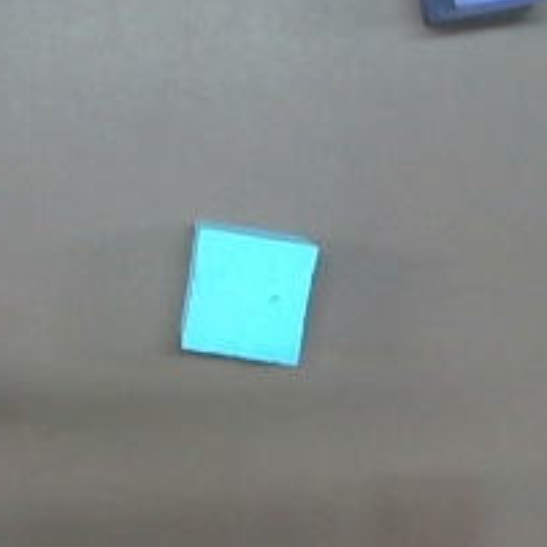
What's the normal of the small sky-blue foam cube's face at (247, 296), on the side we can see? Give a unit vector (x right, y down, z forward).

[0.12, 0.16, -0.98]

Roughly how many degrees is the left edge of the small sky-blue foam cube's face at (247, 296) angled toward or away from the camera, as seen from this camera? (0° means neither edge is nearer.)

6 degrees toward

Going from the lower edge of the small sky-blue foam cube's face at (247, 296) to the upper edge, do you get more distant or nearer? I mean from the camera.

Nearer

